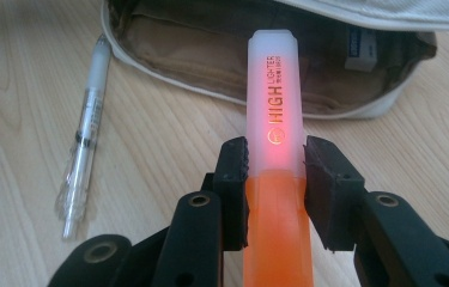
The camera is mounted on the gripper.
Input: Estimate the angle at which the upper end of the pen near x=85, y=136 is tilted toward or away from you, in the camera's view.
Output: 23° away from me
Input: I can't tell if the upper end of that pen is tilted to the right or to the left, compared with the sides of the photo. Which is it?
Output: to the right
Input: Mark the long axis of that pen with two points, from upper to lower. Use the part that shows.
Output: x=105, y=38 and x=65, y=240
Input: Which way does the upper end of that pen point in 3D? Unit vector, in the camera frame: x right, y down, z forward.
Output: [-0.01, -0.93, 0.37]
